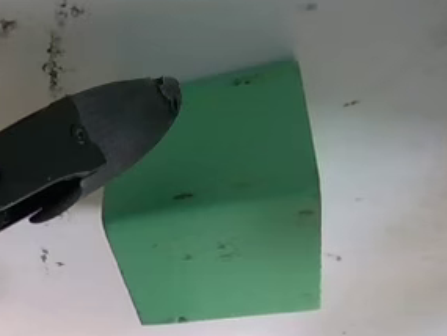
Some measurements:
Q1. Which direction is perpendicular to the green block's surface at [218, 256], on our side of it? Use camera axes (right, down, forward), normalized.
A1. (0.03, 0.64, -0.76)

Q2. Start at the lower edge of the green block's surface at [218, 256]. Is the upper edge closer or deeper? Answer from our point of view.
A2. Closer.

